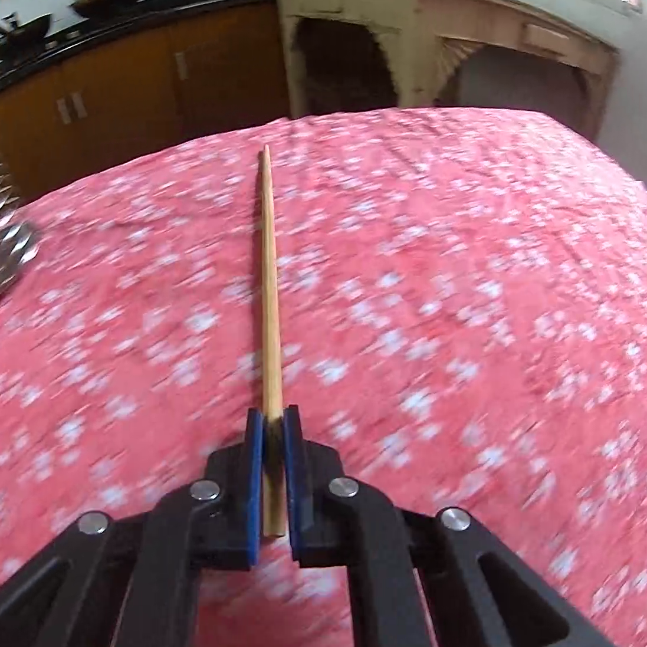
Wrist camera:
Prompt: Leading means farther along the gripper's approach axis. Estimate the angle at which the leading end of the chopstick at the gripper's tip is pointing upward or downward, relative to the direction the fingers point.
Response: up by 38 degrees

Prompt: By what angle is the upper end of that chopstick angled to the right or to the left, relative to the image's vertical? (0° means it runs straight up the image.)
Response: left by 1 degree

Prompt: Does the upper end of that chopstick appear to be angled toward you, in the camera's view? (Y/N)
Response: N

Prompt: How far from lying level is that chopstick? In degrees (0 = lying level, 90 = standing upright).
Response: 0 degrees

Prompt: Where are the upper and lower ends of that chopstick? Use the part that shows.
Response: (x=266, y=145) and (x=276, y=535)

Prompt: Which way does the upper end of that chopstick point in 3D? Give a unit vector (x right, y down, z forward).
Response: [-0.11, -0.79, 0.61]

